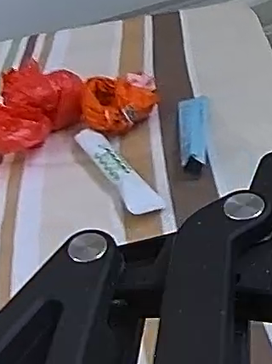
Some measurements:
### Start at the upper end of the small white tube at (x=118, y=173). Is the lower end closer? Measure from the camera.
yes

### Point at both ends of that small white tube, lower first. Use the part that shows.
(x=157, y=216) and (x=82, y=129)

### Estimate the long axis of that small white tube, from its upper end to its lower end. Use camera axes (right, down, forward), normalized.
(0.50, 0.54, -0.68)

